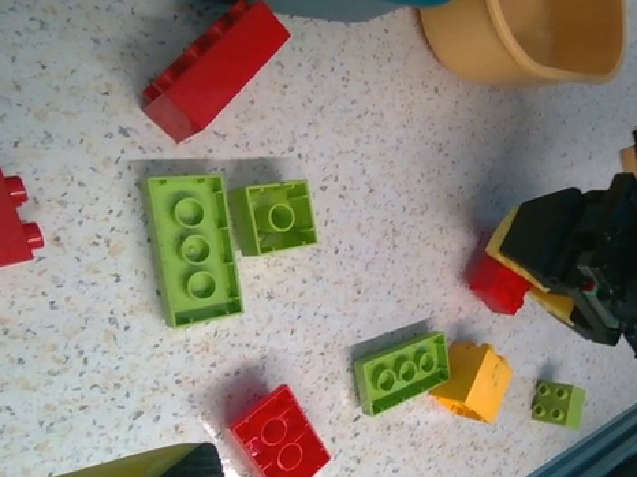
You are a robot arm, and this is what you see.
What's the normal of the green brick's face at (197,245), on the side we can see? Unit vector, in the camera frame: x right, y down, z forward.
(0.56, -0.05, -0.82)
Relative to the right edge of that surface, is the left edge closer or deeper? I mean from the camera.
closer
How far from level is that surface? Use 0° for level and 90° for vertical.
3 degrees
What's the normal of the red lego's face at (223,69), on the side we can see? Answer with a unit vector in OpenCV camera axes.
(0.52, -0.04, -0.85)
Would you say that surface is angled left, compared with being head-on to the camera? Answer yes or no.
no
